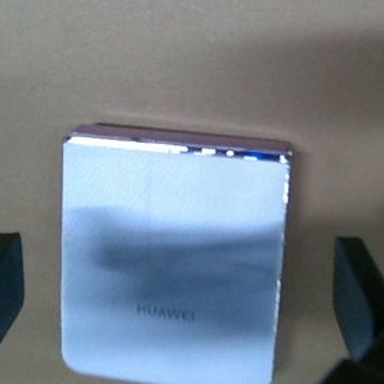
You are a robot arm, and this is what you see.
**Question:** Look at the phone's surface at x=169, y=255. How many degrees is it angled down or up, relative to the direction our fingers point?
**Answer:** up by 1 deg

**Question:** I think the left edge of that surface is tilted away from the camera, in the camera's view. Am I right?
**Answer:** yes

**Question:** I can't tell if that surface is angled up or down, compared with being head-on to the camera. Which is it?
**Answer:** down

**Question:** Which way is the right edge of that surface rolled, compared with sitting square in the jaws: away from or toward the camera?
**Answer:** toward

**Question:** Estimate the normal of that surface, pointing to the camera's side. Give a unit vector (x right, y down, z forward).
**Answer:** x=-0.18, y=0.35, z=-0.92

